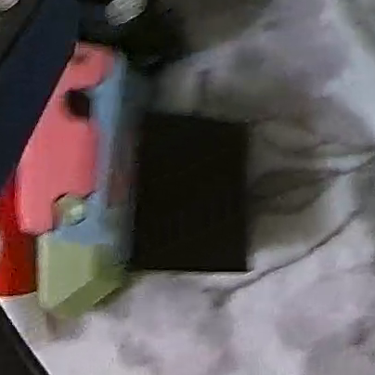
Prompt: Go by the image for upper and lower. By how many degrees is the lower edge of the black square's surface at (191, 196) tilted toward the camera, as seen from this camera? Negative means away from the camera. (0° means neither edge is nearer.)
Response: -3

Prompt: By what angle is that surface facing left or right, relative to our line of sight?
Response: Right by 21 degrees.

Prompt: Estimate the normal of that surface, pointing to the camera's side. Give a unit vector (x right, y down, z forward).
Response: x=0.35, y=0.03, z=-0.94

